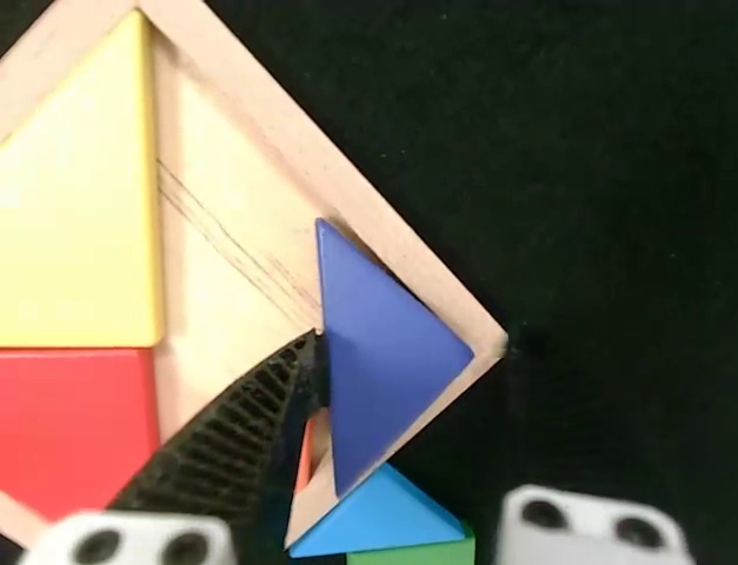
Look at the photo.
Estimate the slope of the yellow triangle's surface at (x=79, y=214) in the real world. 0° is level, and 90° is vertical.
0°

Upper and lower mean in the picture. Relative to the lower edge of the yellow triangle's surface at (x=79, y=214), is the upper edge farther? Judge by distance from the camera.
No

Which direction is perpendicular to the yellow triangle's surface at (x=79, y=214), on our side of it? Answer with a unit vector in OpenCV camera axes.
(0.13, 0.27, -0.95)

